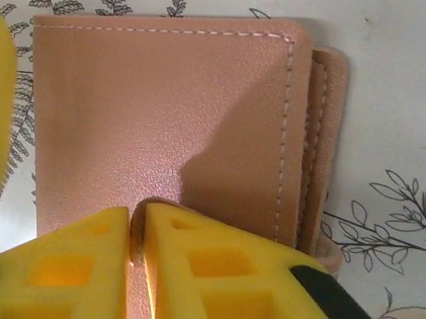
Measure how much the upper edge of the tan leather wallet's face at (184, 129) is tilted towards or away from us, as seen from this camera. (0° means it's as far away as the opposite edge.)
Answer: Towards by 16 degrees
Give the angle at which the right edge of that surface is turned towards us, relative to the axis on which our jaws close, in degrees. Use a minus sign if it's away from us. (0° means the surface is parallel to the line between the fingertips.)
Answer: 33
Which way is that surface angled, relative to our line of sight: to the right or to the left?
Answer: Left
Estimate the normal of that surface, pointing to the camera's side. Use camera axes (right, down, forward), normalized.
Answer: (-0.38, 0.31, -0.87)
